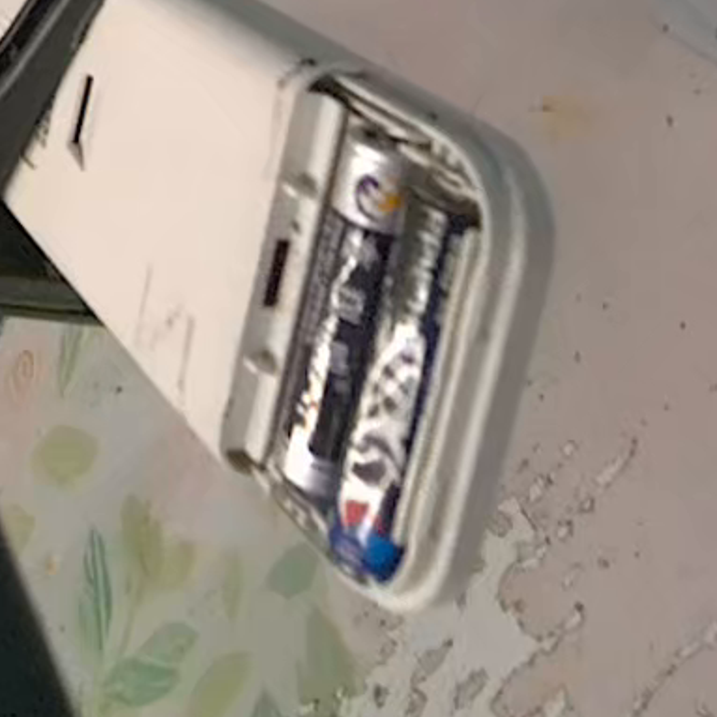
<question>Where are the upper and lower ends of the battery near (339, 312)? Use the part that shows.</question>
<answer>(380, 136) and (297, 499)</answer>
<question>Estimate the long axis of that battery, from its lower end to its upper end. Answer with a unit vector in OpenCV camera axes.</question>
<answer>x=0.28, y=-0.89, z=-0.37</answer>
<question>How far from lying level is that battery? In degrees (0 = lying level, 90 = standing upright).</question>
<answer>17°</answer>
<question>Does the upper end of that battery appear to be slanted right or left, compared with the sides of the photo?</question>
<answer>Right</answer>
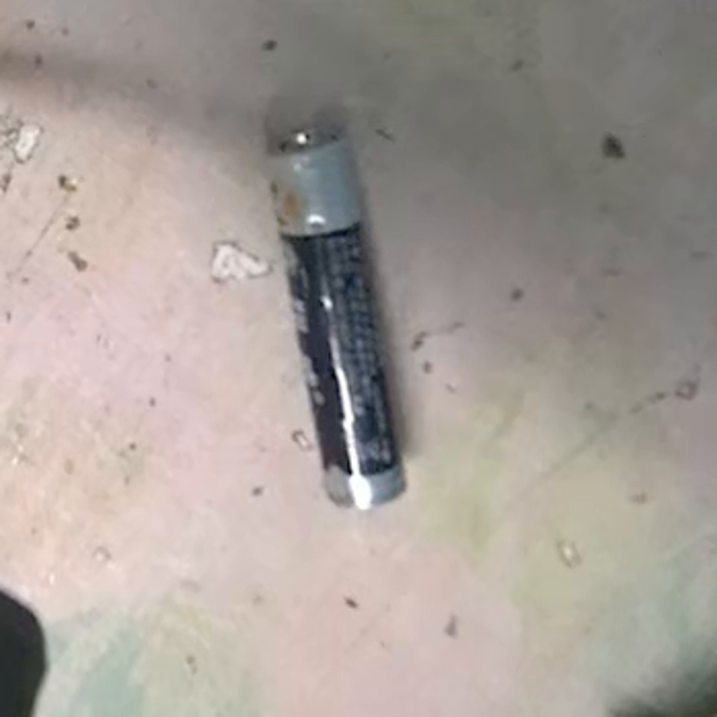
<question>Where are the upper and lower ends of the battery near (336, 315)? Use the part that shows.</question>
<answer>(304, 128) and (368, 507)</answer>
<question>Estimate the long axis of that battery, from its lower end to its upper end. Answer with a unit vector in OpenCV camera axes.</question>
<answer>x=-0.14, y=-0.93, z=-0.33</answer>
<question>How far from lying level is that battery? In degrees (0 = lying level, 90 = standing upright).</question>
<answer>0°</answer>
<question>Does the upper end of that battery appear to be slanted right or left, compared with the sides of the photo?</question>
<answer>Left</answer>
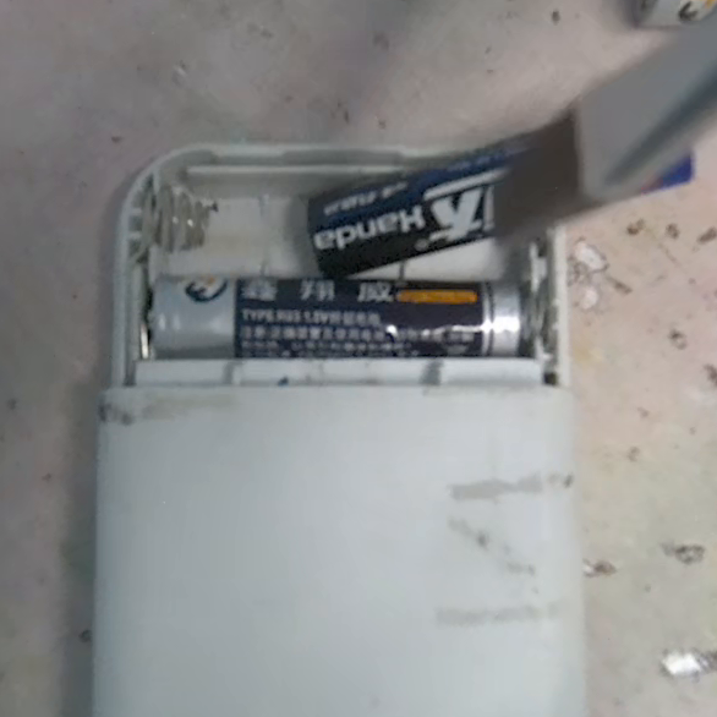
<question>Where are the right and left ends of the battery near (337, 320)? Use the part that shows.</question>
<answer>(526, 323) and (147, 317)</answer>
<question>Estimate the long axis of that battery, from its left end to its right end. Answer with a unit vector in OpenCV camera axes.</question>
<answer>x=1.00, y=0.02, z=0.03</answer>
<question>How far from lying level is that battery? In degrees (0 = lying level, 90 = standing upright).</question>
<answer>2°</answer>
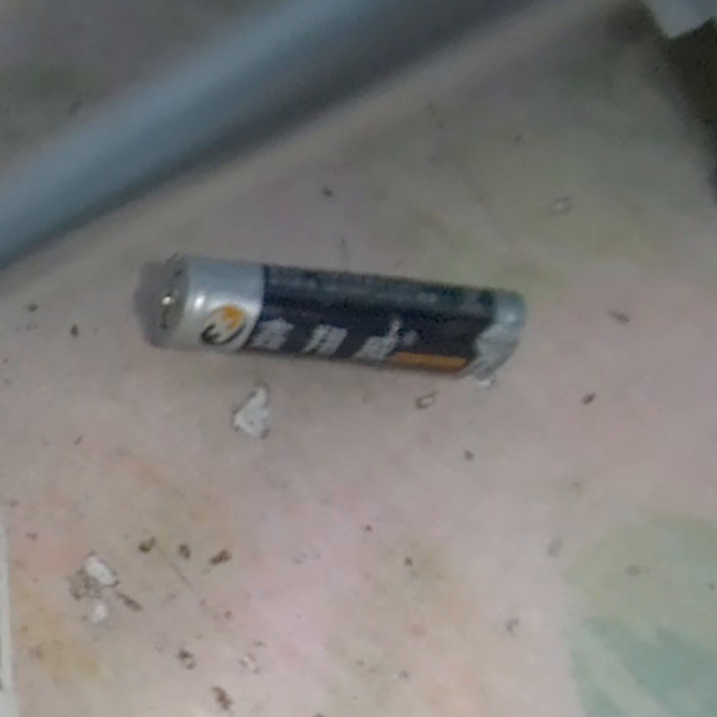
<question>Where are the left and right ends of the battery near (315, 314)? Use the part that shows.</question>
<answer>(144, 294) and (518, 339)</answer>
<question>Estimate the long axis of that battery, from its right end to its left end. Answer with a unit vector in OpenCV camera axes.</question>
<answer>x=-0.86, y=-0.20, z=-0.46</answer>
